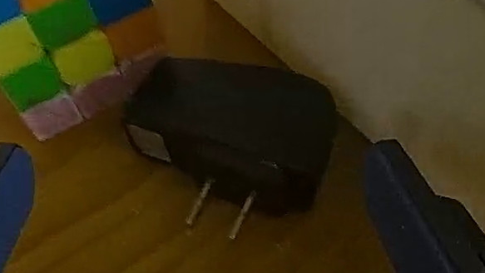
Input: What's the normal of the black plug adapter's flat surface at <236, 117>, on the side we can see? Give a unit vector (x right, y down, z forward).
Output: [-0.09, -0.52, -0.85]
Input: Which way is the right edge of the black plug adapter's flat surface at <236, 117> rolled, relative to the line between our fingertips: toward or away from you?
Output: Toward.
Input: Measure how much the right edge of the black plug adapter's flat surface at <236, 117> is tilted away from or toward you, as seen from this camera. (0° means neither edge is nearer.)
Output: 7° toward.
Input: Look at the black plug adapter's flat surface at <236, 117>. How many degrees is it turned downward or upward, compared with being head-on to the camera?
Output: 34° up.
